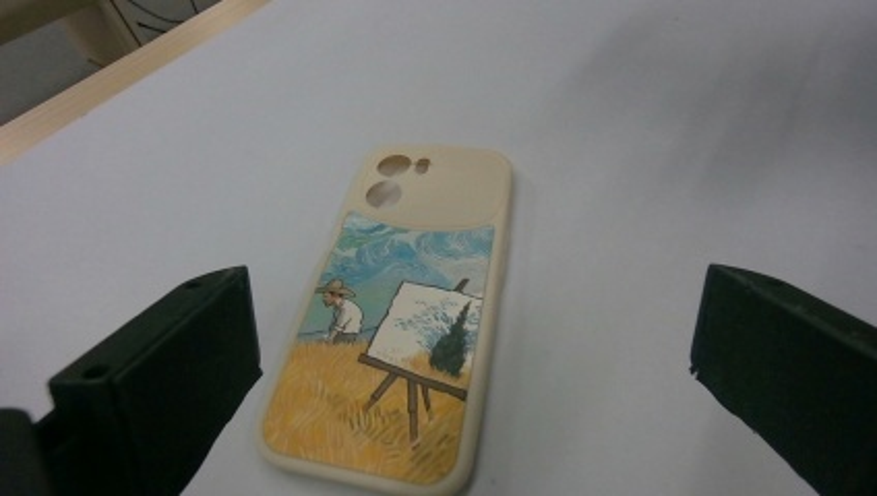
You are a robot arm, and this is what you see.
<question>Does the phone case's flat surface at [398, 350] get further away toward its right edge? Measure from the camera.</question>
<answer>no</answer>
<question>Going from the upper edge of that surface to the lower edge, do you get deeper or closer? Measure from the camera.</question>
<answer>closer</answer>
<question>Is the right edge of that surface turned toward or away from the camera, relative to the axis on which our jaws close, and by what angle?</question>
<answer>4 degrees toward</answer>
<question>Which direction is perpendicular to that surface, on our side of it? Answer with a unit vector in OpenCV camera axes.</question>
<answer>[-0.07, -0.60, -0.79]</answer>
